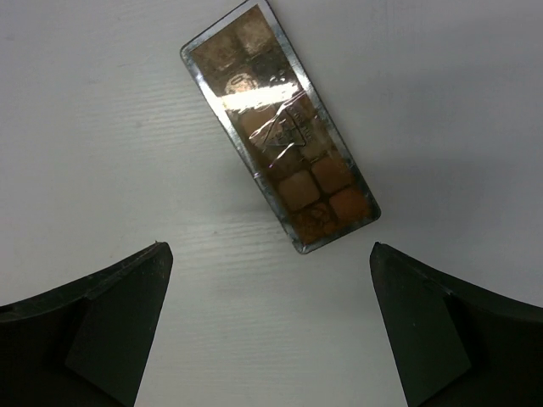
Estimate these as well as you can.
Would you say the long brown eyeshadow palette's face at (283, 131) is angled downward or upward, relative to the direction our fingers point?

Up

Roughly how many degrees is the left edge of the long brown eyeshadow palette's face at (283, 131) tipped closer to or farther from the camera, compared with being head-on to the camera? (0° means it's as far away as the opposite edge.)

4 deg farther

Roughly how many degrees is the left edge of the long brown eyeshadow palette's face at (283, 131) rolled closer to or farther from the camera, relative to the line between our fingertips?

5 deg farther

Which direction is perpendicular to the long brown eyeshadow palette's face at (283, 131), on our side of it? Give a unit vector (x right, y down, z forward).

[-0.10, 0.27, -0.96]

